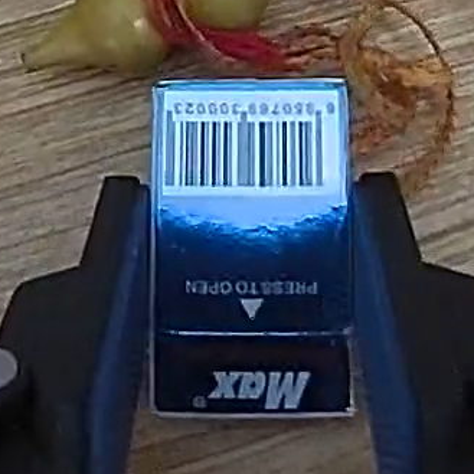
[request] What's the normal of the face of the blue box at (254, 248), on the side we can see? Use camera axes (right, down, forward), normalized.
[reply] (-0.02, 0.01, -1.00)
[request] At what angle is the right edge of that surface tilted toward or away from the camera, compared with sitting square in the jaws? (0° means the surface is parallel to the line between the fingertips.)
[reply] Toward the camera by 1 degree.
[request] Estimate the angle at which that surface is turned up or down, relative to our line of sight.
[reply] Down by 1 degree.
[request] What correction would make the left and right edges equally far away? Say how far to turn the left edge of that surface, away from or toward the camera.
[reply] 0 degrees.
